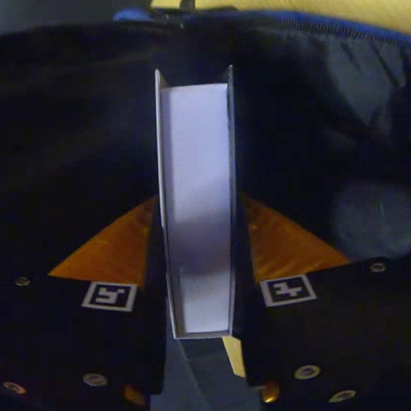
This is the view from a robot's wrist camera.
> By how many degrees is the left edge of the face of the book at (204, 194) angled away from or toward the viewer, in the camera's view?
3° toward
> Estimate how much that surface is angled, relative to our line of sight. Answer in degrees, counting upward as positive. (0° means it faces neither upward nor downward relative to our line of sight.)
-10
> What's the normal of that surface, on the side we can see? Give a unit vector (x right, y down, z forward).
[0.06, 0.22, -0.97]
